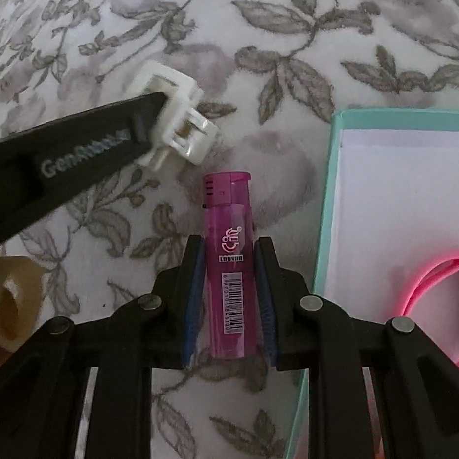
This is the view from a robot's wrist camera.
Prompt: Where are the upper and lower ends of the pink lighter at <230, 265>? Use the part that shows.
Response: <225, 171> and <235, 358>

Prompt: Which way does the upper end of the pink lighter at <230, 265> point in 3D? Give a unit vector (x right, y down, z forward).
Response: (-0.05, -0.99, 0.10)

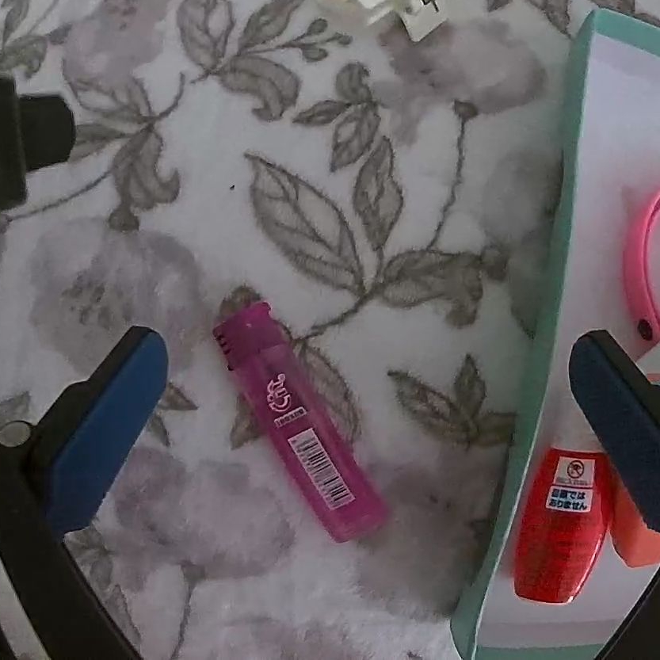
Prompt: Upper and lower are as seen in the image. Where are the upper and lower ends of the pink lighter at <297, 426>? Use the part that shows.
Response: <236, 311> and <365, 534>

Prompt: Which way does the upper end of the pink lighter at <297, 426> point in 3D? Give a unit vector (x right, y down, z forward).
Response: (-0.48, -0.87, 0.10)

